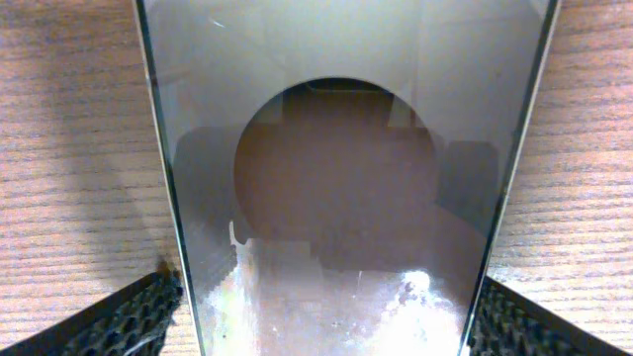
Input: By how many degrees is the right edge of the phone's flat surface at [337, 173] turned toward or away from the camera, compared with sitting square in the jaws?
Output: 0°
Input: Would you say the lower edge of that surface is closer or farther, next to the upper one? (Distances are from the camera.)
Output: farther
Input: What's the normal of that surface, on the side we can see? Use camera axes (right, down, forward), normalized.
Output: (0.00, 0.39, -0.92)
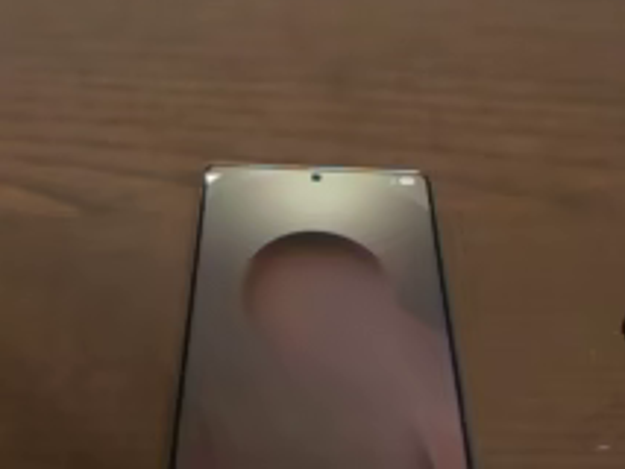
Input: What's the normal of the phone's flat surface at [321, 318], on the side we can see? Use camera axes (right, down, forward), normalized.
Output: (0.04, -0.65, -0.76)
